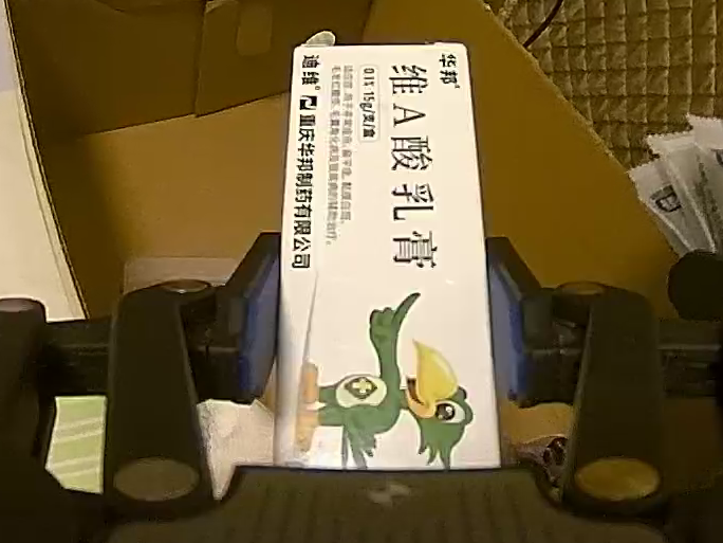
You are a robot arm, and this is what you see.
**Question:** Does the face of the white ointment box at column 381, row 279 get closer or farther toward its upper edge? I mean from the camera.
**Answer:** farther

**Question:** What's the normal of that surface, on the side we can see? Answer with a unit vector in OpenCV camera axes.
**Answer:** [-0.02, -0.42, -0.91]

